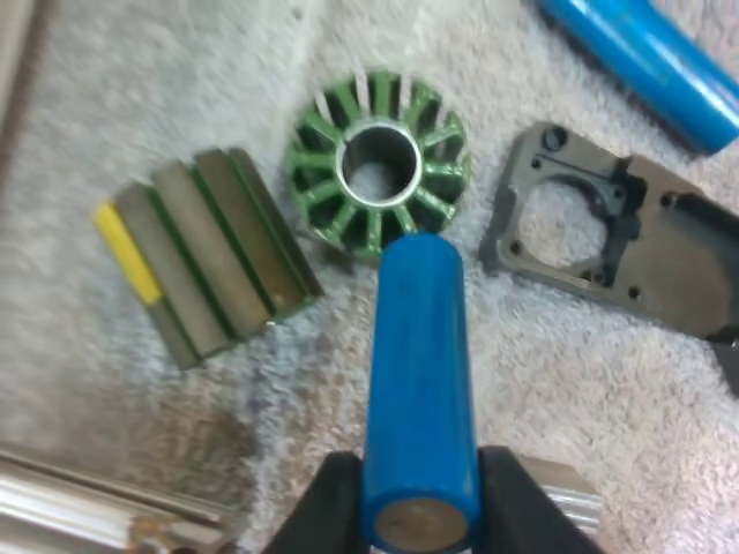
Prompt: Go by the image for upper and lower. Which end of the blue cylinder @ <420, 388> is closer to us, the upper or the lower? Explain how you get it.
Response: Ends: upper <420, 234>; lower <421, 553>
Axis, lower to upper (right, down, forward): x=0.05, y=-0.65, z=0.75
Result: the lower end

